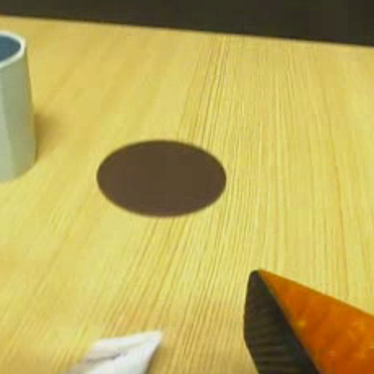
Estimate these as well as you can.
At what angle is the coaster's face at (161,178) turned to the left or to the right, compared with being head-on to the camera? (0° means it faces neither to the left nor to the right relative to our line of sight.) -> To the right by 4 deg.
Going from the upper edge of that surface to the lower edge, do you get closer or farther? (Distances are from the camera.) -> Closer.
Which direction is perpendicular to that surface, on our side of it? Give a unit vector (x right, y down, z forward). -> x=0.07, y=-0.74, z=-0.67
